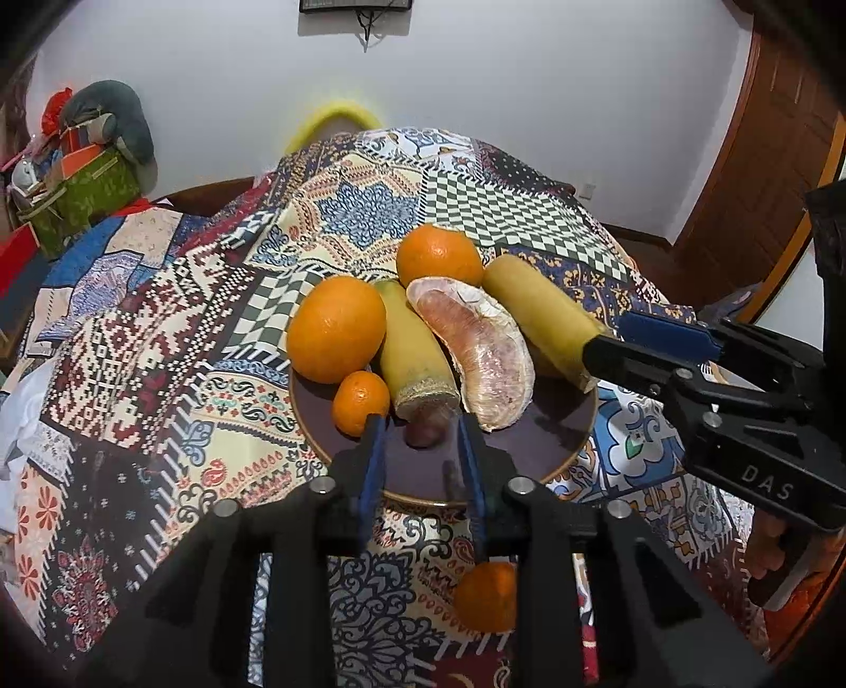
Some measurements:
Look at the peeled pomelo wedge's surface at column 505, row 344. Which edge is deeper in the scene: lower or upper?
Upper.

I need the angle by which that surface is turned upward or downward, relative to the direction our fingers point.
28° up.

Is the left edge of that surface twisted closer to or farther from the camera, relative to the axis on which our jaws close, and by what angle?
8° farther.

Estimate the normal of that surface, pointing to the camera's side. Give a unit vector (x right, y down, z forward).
x=-0.13, y=-0.22, z=-0.97

